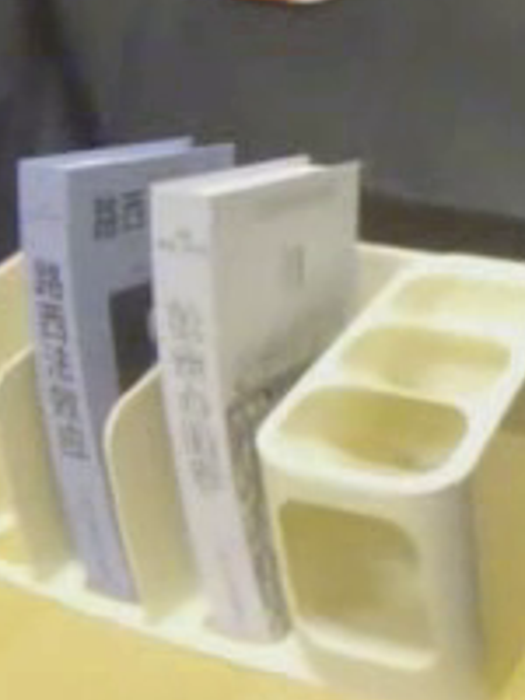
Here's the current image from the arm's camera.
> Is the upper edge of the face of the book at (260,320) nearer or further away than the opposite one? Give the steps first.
Normal (right, down, forward): (0.89, 0.11, -0.43)
Result: nearer
